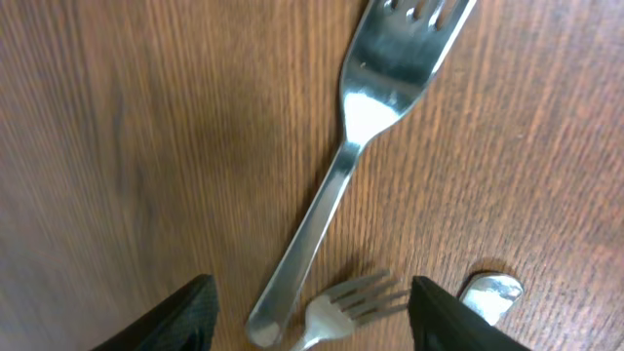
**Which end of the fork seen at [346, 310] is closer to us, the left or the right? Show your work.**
Ends: left [287, 340]; right [403, 281]
Axis, right to left (right, down, forward): [-0.70, 0.57, 0.42]
Result: the right end

